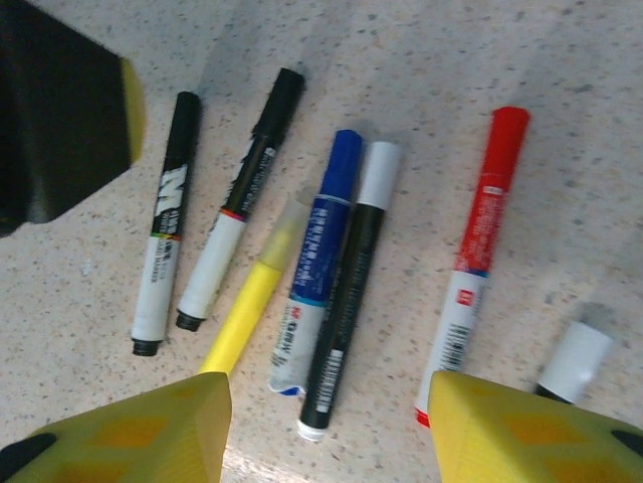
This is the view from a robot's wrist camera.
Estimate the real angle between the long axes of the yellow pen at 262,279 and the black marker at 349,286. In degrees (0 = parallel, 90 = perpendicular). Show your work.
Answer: Ends: upper 308,187; lower 212,379
Axis, lower to upper (right, down, forward): [0.45, -0.89, -0.02]
Other ends: upper 388,142; lower 308,439
Other axis, lower to upper: [0.26, -0.96, 0.04]
Result: 12°
